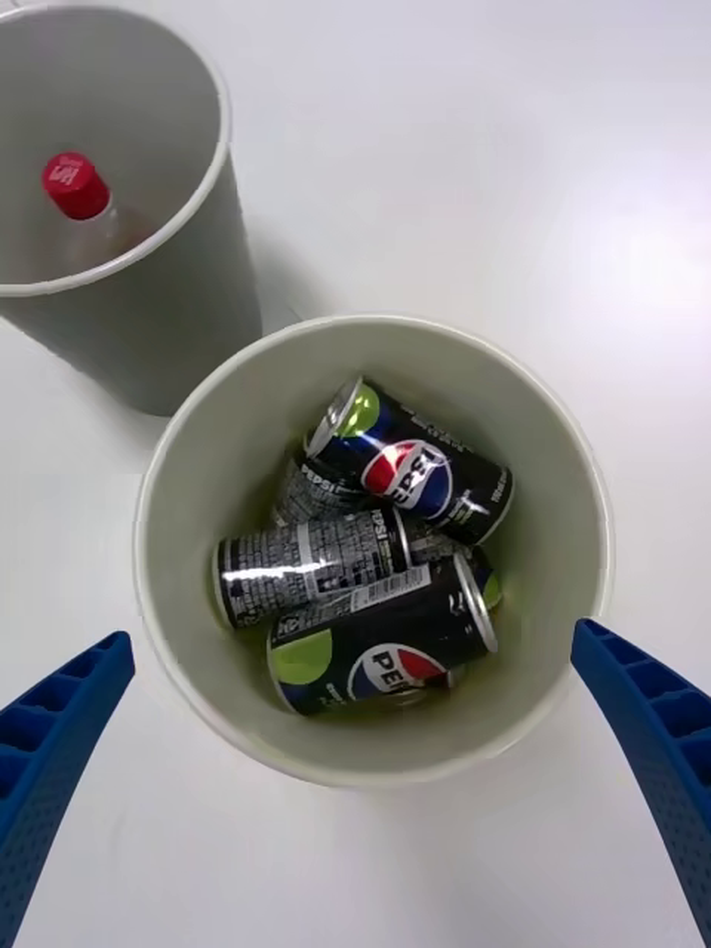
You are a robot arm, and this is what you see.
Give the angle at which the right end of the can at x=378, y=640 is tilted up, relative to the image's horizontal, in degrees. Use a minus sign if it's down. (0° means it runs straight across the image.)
21
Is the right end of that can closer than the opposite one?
Yes
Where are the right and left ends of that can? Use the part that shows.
x=482, y=600 and x=272, y=681
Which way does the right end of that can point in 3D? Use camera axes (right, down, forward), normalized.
[0.91, -0.40, -0.13]
